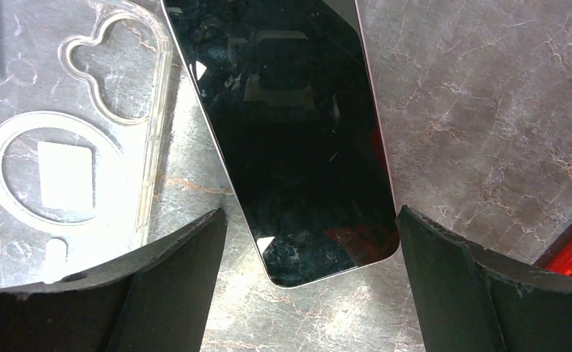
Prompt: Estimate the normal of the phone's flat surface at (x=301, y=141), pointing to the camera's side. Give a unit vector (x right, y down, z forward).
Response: x=0.05, y=0.30, z=-0.95

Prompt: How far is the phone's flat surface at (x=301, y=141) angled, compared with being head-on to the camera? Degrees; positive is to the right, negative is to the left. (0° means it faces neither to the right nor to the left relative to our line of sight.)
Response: 5

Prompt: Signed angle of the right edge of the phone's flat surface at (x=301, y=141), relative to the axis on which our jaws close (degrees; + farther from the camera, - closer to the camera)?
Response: 8

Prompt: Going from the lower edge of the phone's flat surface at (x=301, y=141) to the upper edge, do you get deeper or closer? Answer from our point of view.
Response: Closer.

